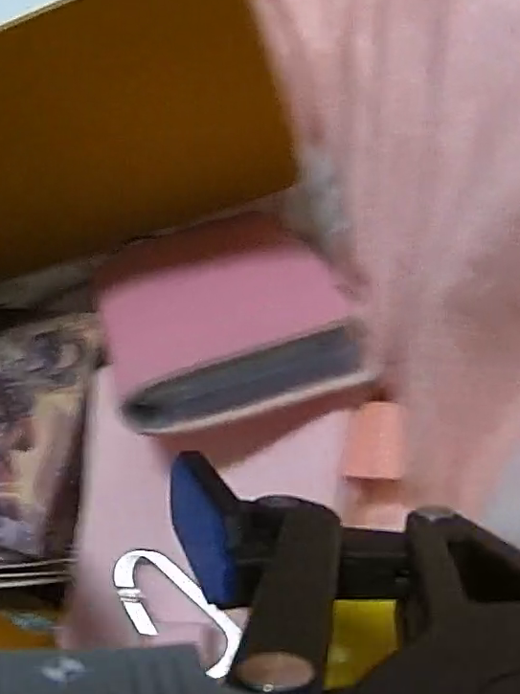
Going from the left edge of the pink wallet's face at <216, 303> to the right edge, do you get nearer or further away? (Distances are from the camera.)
Nearer
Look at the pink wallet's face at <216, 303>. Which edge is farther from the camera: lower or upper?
Upper
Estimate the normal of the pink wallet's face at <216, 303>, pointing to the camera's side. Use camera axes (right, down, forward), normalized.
(-0.23, -0.77, -0.60)
